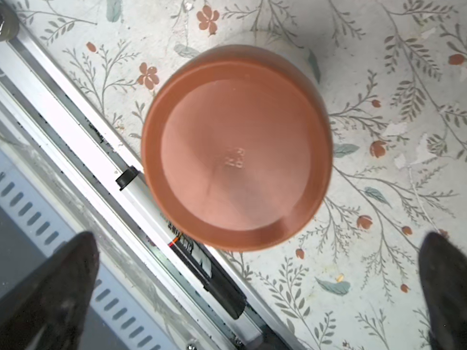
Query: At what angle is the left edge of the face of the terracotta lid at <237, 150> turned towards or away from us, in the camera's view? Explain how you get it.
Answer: Normal (right, down, forward): [-0.16, 0.46, -0.88]
Result: Away by 9°.
